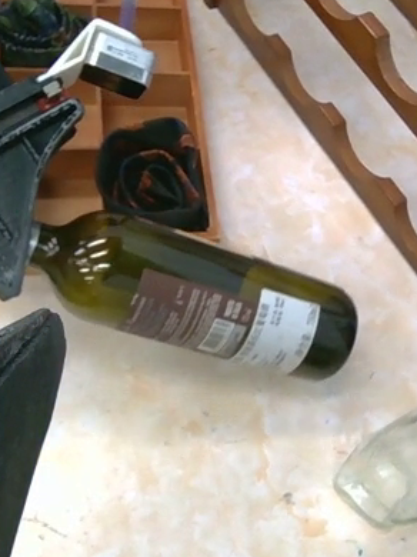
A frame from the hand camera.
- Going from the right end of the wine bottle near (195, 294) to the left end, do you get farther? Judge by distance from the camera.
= no
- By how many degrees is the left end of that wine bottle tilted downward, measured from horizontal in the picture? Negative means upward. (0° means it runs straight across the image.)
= -16
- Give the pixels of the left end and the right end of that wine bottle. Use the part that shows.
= (29, 245) and (354, 341)
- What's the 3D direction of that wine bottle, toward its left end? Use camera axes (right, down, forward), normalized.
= x=-0.92, y=-0.28, z=-0.28
